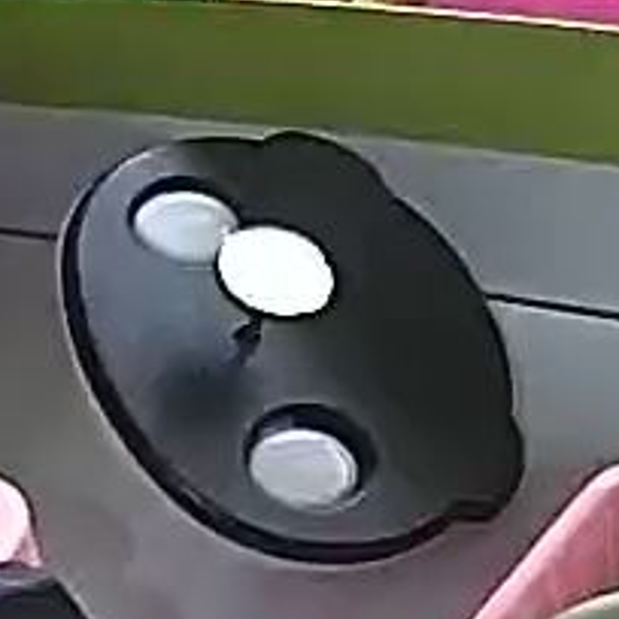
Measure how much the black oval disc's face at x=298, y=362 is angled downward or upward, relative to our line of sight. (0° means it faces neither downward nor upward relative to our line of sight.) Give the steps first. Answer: Normal (right, down, forward): (0.29, -0.57, -0.77)
Result: Upward by 35°.
